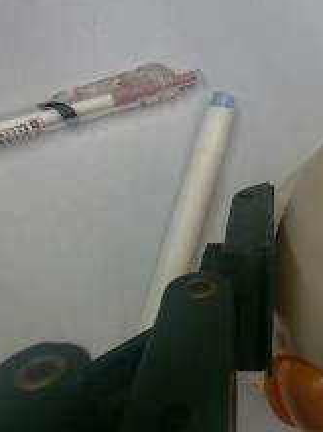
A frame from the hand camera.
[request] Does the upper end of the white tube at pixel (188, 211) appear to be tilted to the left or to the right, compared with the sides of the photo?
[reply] To the right
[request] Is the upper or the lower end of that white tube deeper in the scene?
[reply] The upper end
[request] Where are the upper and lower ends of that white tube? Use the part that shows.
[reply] (228, 94) and (147, 334)
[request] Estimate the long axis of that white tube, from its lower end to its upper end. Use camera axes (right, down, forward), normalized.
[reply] (0.32, -0.94, 0.12)
